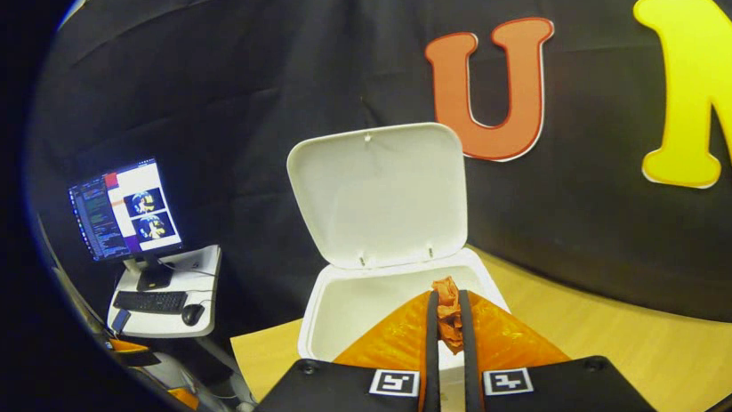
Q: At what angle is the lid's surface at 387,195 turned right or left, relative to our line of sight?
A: 0°.
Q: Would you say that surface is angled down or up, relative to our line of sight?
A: Down.
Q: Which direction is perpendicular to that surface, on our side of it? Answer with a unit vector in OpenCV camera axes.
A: (-0.07, 0.49, -0.87)
